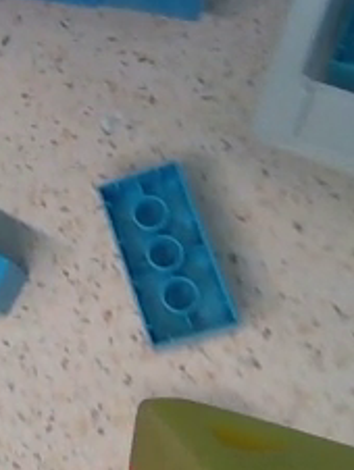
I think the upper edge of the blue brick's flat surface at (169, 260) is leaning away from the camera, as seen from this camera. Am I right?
yes
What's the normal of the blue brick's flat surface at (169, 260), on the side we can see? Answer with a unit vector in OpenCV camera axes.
x=-0.05, y=-0.23, z=-0.97
